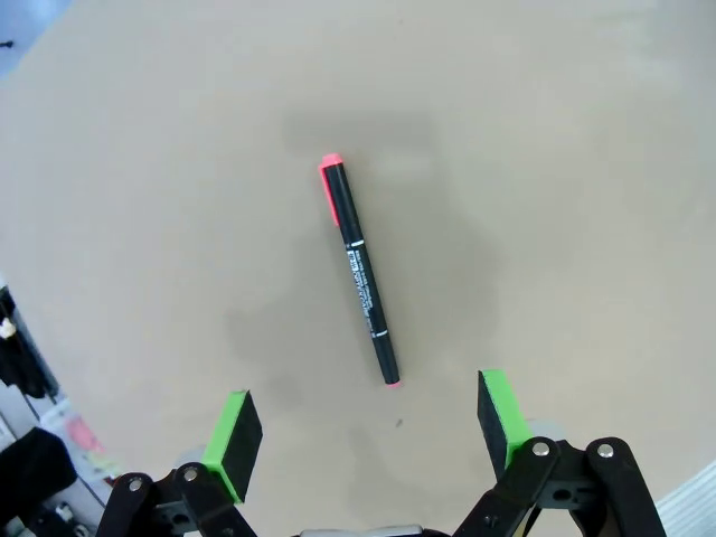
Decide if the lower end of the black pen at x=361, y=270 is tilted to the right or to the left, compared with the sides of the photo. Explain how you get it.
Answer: Ends: lower x=395, y=386; upper x=328, y=154
Result: Right.
